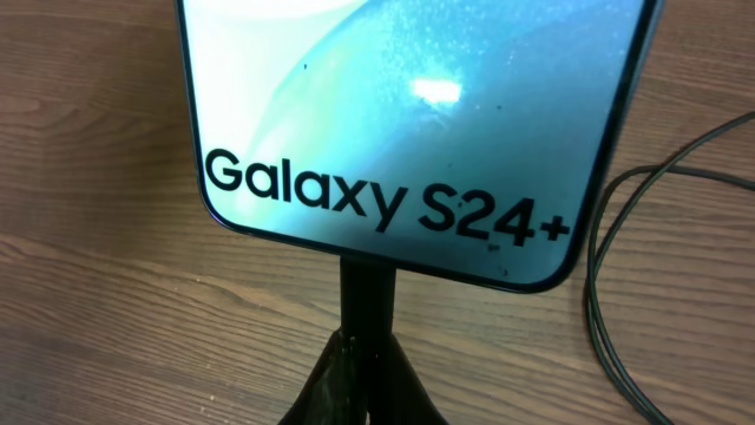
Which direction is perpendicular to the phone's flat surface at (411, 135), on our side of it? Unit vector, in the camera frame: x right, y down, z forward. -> (-0.23, 0.37, -0.90)
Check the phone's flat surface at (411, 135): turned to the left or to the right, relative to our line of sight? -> To the left.
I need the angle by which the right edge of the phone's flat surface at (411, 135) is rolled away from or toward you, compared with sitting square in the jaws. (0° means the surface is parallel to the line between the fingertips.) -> 13° toward me.
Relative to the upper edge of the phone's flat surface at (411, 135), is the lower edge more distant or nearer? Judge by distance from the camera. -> More distant.
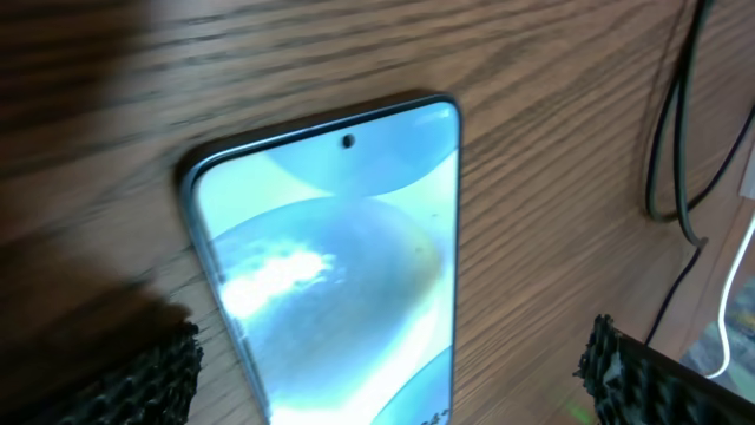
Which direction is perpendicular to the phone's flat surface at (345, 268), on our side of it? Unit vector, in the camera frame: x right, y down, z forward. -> (0.54, 0.38, -0.75)
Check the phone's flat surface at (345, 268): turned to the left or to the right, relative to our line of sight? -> To the right.
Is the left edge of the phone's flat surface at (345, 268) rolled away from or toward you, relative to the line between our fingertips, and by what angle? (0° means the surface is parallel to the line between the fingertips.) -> 33° toward me.
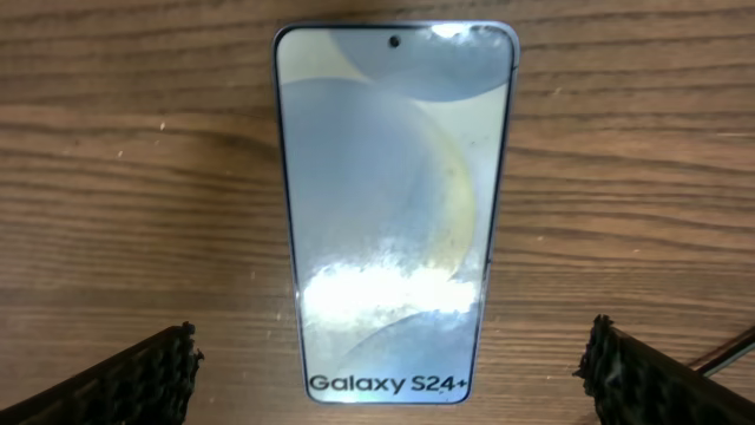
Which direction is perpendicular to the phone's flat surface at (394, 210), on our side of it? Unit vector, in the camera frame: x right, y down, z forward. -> (0.00, 0.40, -0.92)
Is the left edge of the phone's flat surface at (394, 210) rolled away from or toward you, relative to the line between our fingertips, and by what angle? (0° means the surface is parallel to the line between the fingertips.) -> 0°.
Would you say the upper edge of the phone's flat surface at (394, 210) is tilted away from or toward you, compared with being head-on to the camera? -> Toward me.
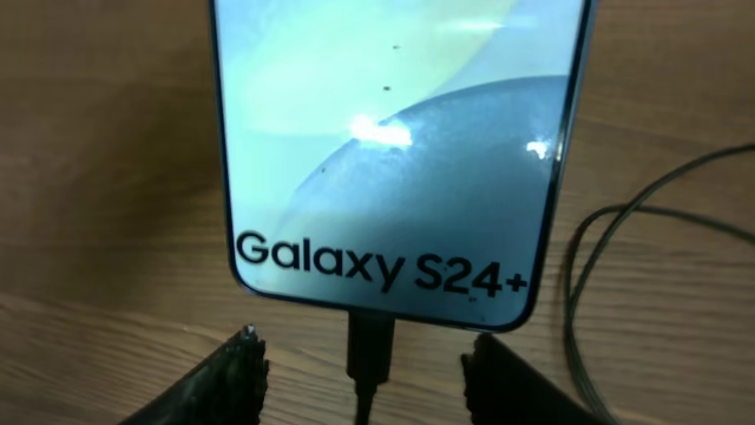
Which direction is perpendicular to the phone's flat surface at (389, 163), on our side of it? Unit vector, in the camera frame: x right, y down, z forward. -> (-0.15, 0.30, -0.94)
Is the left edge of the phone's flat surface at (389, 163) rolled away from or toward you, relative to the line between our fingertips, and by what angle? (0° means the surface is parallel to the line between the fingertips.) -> 9° away from me.
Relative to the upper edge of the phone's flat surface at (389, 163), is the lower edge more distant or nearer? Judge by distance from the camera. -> More distant.
